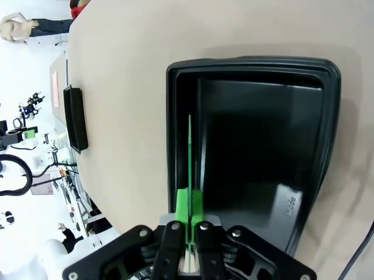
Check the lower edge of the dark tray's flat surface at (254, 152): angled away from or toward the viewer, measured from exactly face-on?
away from the viewer
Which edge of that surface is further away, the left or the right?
the left edge
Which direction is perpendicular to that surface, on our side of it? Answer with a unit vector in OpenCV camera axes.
[-0.73, 0.18, -0.66]
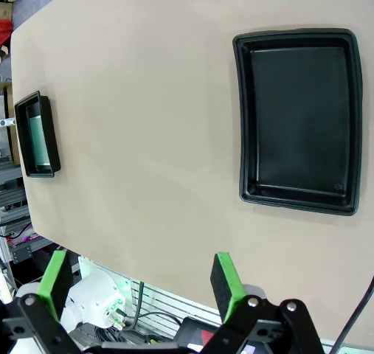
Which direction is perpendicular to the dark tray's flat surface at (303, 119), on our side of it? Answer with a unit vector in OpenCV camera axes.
[-0.49, 0.22, -0.84]
